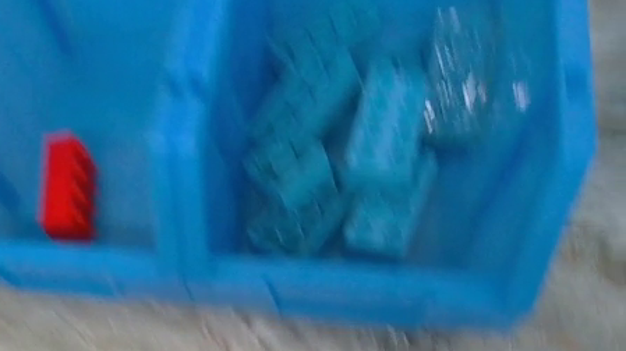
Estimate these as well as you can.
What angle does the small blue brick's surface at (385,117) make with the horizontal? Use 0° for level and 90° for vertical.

4 degrees

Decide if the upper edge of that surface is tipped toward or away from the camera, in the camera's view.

away

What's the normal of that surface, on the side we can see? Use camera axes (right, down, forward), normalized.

(0.07, -0.56, -0.82)

